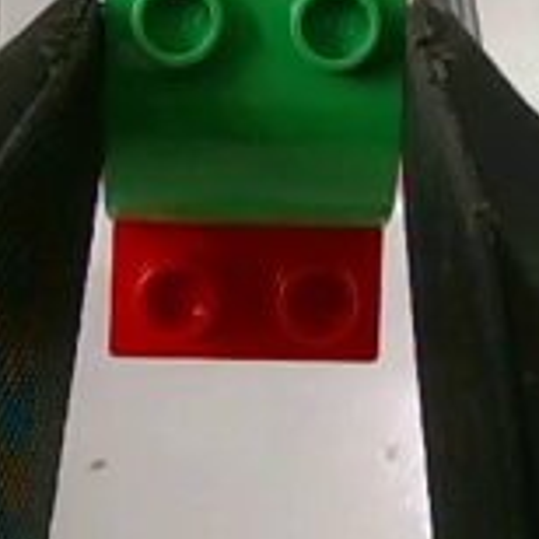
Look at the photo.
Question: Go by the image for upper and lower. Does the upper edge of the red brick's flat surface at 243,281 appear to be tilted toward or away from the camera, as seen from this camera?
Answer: toward

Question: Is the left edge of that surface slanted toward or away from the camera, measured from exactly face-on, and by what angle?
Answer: toward by 1 degree

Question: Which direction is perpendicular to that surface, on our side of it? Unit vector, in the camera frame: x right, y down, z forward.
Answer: x=0.03, y=0.22, z=-0.98

